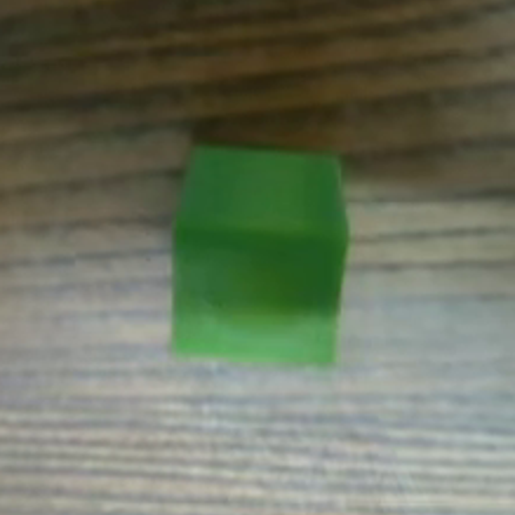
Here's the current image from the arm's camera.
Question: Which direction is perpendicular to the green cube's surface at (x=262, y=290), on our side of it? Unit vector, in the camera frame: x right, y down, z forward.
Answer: x=-0.03, y=0.46, z=-0.88

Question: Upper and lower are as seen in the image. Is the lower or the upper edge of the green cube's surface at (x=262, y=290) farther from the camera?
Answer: the lower edge

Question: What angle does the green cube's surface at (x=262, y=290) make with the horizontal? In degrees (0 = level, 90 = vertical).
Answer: 4°

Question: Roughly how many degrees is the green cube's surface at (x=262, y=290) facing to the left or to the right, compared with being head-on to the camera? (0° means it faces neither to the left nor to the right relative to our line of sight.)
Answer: to the left by 2°

